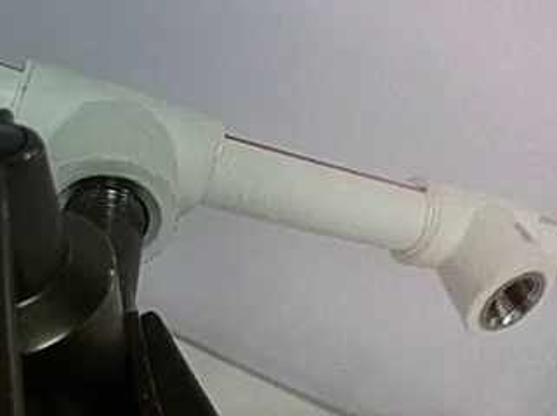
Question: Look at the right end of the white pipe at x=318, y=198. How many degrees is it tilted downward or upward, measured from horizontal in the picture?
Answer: 15 degrees down

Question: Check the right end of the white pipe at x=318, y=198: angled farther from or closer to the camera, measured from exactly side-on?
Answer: Farther

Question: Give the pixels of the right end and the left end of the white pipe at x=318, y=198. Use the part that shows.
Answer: x=425, y=225 and x=212, y=169

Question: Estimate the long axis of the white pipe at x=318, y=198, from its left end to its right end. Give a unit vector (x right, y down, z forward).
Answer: x=0.84, y=0.22, z=0.50

